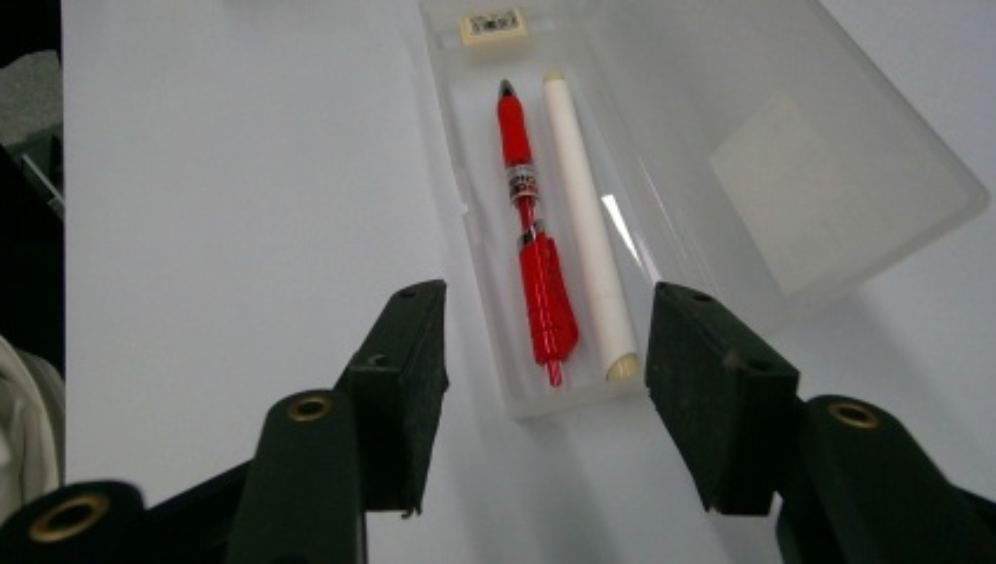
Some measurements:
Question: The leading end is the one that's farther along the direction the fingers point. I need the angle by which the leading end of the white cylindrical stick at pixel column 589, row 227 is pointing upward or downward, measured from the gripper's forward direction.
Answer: upward by 43°

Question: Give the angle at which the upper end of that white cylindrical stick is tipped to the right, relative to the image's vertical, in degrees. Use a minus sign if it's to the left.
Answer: -14

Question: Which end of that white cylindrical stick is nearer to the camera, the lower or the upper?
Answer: the lower end

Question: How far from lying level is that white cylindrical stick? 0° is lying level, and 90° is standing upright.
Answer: 0°

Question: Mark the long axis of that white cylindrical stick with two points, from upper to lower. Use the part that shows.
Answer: column 551, row 72 and column 625, row 377

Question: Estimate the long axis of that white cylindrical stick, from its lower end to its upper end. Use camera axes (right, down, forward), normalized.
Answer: x=-0.11, y=-0.87, z=0.49

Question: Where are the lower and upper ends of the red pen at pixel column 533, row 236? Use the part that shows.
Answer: column 564, row 385 and column 501, row 81

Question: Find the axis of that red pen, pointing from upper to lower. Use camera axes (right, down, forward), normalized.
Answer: x=0.14, y=0.87, z=-0.48

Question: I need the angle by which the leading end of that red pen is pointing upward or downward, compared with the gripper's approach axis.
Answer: upward by 43°

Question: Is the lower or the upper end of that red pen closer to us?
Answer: the lower end

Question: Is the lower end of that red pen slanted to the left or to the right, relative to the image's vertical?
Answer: to the right

